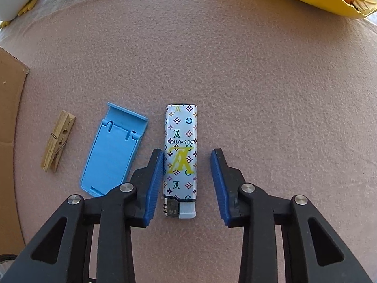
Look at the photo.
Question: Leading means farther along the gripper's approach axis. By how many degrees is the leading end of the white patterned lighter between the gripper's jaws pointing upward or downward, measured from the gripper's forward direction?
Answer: 59° up

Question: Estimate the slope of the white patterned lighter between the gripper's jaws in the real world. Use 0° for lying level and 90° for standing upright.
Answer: 1°

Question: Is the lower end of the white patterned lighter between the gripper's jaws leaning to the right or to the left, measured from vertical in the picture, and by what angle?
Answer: 1° right

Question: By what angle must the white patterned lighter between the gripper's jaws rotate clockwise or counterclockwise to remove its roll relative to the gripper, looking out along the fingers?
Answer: turn it 1° CW

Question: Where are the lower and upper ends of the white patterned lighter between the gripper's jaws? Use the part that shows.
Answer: (181, 218) and (179, 104)

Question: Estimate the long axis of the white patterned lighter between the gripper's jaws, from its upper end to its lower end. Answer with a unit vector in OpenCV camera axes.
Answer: x=0.02, y=0.99, z=-0.10

